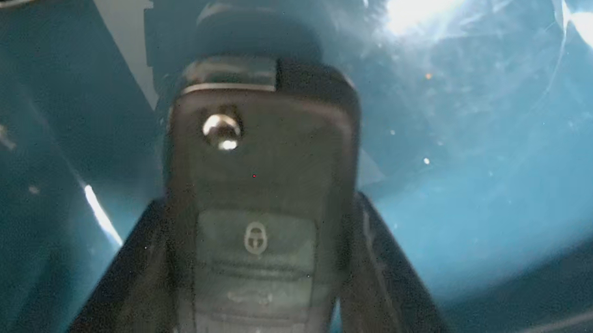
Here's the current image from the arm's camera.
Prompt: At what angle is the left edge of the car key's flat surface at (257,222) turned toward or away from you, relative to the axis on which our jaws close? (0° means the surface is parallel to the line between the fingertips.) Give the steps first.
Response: Normal (right, down, forward): [0.04, 0.58, -0.81]
Line between the fingertips: [1.00, -0.02, 0.07]
Result: 1° away from me

